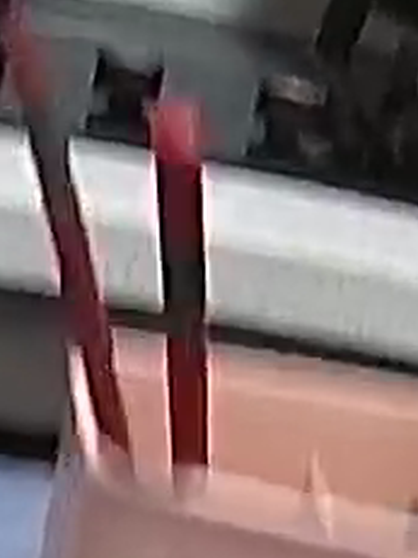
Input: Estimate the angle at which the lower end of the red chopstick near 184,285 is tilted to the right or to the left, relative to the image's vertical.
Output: 2 degrees to the right
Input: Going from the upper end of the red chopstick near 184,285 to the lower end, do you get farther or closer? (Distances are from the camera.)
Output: Farther
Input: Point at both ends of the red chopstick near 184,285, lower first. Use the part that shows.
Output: 190,474 and 174,97
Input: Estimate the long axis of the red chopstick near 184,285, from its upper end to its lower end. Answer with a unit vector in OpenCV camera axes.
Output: x=0.01, y=0.67, z=0.75
